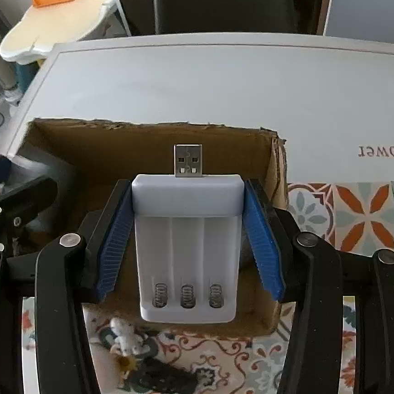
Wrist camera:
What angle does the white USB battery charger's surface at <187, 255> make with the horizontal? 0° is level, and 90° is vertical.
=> 33°
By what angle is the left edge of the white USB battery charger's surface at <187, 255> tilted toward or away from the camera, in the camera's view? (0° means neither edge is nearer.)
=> 3° away
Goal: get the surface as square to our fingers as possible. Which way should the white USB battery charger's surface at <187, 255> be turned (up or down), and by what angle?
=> Turn it 19° down
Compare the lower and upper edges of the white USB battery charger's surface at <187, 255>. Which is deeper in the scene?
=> Lower
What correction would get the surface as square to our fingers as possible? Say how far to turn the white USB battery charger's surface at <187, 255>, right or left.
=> Turn it 3° right
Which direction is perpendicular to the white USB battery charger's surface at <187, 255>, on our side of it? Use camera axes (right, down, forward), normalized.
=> [-0.01, 0.22, -0.98]
